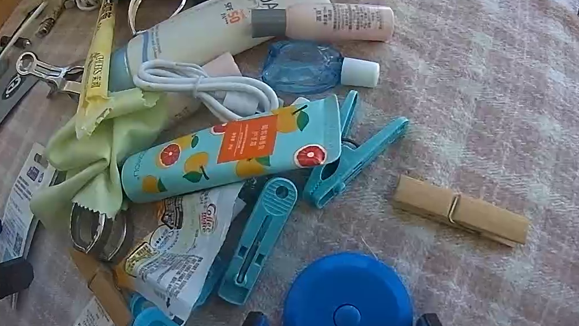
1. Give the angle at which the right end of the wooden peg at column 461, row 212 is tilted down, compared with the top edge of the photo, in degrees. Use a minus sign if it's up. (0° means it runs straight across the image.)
20
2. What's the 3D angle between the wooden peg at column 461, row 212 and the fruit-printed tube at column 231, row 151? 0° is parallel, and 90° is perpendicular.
31 deg
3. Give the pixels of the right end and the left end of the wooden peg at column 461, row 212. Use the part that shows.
column 528, row 236 and column 394, row 189
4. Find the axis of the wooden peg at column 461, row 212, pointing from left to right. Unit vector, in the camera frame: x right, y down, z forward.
(0.91, 0.27, -0.32)
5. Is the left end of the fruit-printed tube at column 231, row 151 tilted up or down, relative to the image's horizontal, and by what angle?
down by 16 deg
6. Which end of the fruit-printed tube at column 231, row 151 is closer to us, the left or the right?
right
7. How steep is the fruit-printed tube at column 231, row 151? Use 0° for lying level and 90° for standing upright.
1 deg
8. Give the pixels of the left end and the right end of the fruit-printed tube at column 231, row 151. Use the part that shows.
column 122, row 186 and column 342, row 124
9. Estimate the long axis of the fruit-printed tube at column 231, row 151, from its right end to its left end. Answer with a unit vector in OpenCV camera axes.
(-0.96, 0.22, 0.15)
